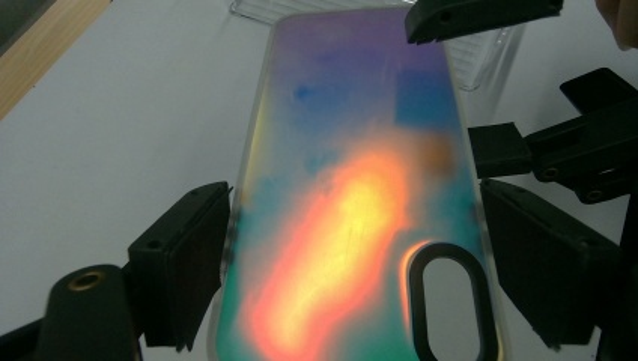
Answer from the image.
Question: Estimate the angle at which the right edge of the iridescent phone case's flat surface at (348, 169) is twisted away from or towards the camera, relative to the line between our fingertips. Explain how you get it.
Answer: Normal (right, down, forward): (-0.08, -0.47, -0.88)
Line between the fingertips: (1.00, 0.00, 0.00)
Result: 5 degrees towards.

